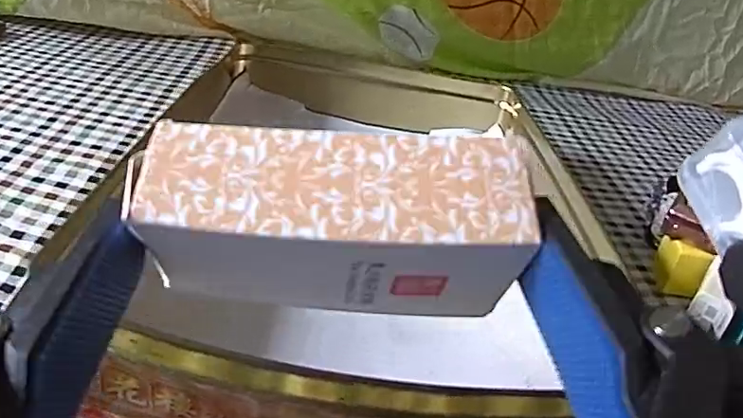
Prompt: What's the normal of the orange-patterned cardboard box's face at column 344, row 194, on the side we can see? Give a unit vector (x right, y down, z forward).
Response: (0.08, -0.50, -0.86)

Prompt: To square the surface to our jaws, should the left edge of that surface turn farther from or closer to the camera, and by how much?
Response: 0°

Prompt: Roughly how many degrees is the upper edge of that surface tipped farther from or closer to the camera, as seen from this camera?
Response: 31° farther

